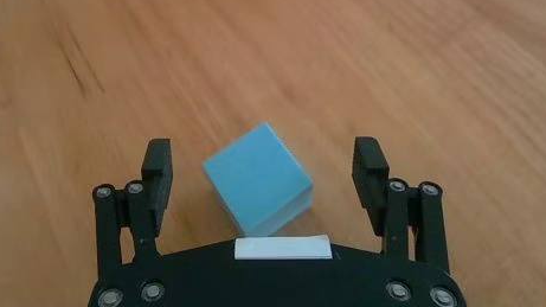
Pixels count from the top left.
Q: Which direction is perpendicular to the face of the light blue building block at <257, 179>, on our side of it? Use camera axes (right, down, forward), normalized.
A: x=0.00, y=-0.34, z=-0.94
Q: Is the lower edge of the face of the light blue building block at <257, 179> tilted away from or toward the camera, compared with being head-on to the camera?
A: toward
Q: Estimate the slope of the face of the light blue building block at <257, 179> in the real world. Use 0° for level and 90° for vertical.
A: 1°
